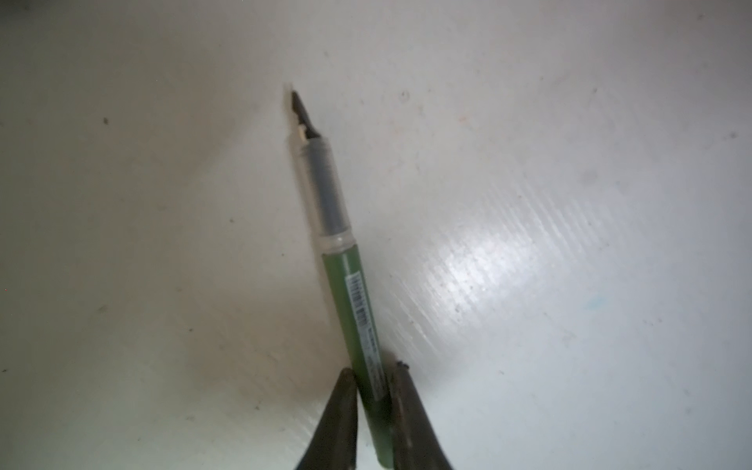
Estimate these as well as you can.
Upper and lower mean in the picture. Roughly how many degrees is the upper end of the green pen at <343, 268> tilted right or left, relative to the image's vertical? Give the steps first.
Ends: upper <299, 90>; lower <392, 467>
Result: 14° left

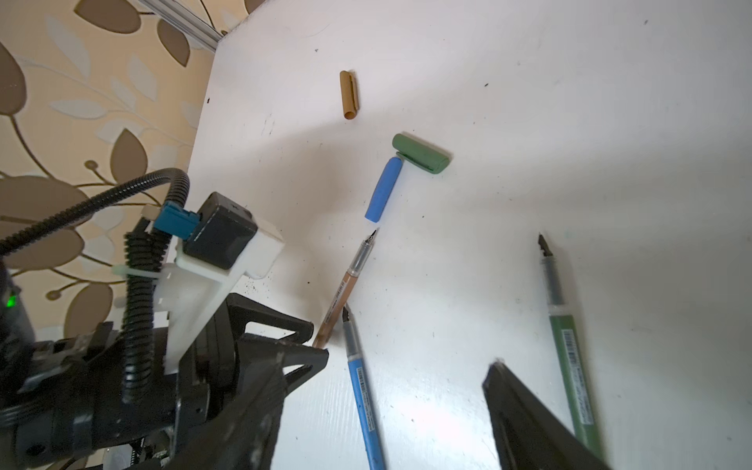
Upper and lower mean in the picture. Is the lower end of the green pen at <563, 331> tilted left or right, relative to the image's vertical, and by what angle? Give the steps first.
Ends: lower <591, 457>; upper <542, 234>
Result: 13° right

